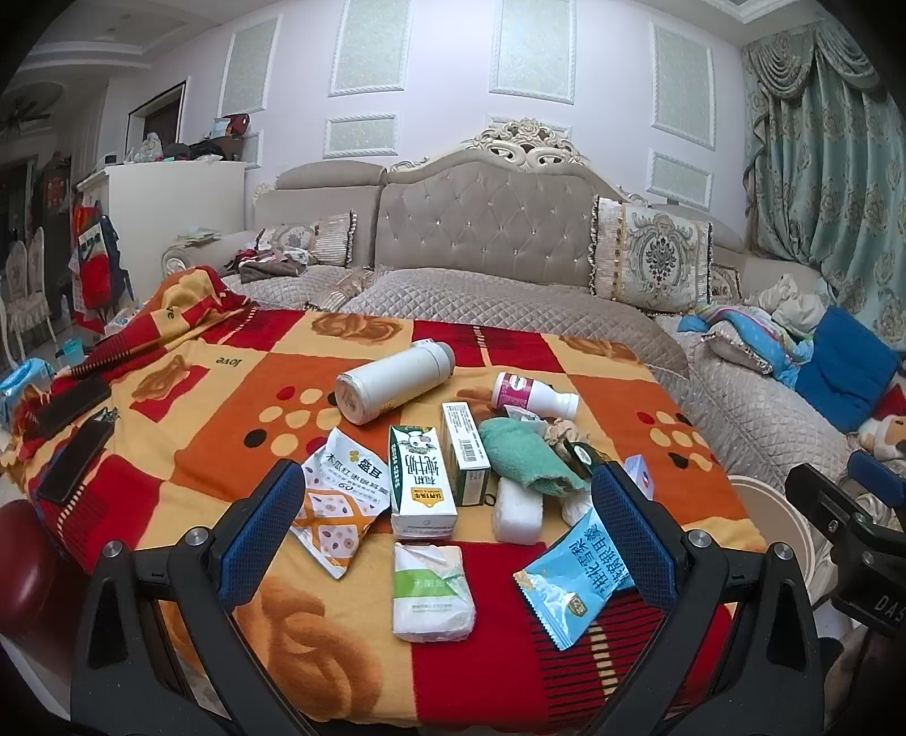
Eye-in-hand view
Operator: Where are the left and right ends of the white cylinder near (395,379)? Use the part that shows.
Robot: (338,408) and (452,350)
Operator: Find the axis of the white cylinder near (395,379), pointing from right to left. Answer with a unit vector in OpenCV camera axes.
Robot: (-0.61, 0.34, -0.72)
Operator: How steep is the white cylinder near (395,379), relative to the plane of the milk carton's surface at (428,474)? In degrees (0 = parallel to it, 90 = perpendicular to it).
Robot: 8°
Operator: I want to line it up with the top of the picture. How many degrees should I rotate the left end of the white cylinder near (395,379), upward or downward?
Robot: turn it 27° upward
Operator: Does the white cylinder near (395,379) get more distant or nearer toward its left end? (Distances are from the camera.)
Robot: nearer
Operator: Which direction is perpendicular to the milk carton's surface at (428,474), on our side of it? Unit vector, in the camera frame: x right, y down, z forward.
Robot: (0.22, -0.88, -0.42)
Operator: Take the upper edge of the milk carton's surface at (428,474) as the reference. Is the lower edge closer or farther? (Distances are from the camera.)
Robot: closer
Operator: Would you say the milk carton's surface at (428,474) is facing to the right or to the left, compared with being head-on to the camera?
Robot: to the right
